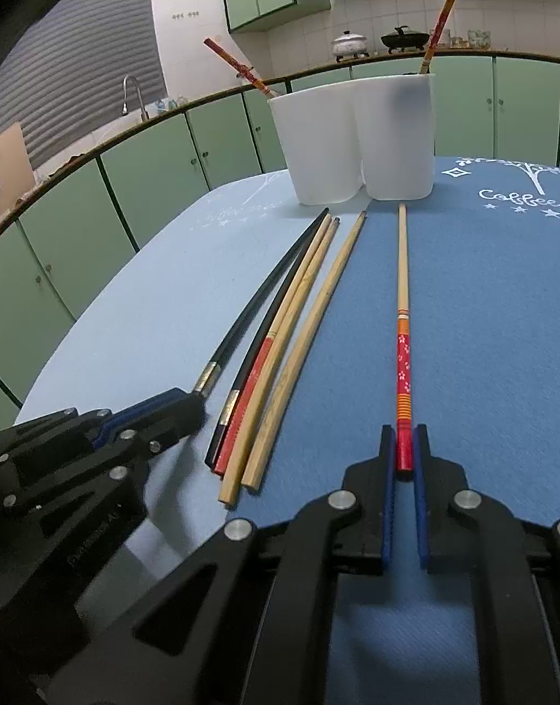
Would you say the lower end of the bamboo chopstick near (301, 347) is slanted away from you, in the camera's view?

nope

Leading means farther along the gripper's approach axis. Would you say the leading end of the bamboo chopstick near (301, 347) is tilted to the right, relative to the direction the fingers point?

yep

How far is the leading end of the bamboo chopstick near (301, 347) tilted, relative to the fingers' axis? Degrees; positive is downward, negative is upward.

-34

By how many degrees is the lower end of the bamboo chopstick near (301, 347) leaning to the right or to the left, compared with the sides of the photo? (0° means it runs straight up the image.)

to the left by 23°

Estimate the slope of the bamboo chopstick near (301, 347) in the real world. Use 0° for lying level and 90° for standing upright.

0°

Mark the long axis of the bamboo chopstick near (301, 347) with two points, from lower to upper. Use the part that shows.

(249, 487) and (365, 212)

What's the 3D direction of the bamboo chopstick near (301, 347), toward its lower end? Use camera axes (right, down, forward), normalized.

x=-0.35, y=0.75, z=-0.56

